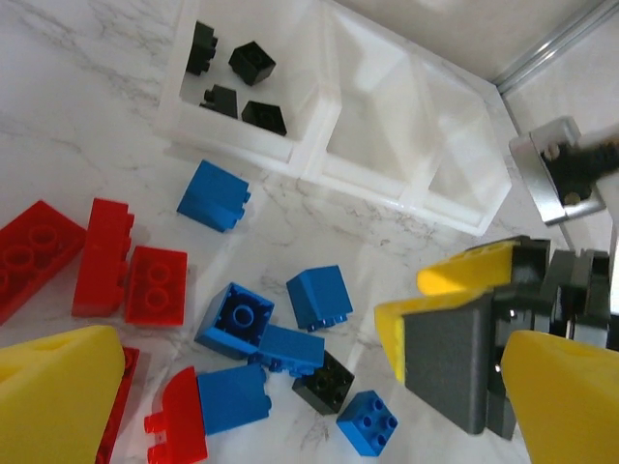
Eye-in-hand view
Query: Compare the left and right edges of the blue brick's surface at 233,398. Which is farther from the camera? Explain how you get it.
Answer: Normal (right, down, forward): x=0.52, y=-0.42, z=-0.75
Result: the right edge
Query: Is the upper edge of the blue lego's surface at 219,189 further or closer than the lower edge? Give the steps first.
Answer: Normal (right, down, forward): x=0.50, y=-0.41, z=-0.76
Result: further
